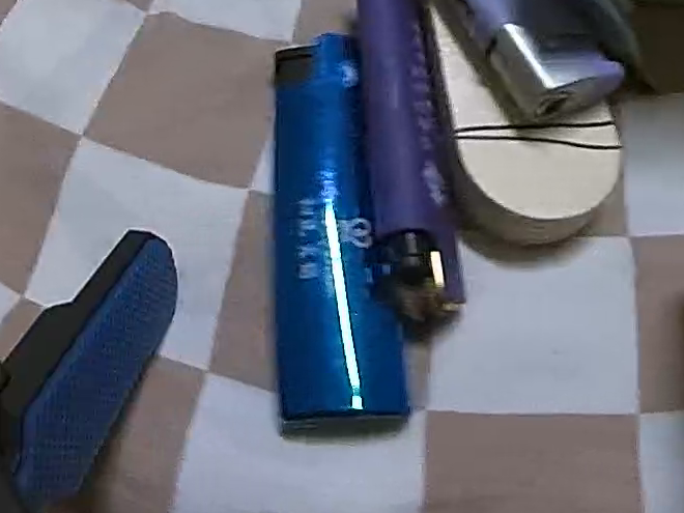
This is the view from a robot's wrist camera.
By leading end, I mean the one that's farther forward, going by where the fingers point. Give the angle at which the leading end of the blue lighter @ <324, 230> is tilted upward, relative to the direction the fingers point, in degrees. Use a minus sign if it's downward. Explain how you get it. Ends: upper <313, 34>; lower <342, 425>
Axis, lower to upper (right, down, forward): x=-0.08, y=-0.94, z=0.33
Fingers: x=0.12, y=-0.55, z=0.83
Result: 38
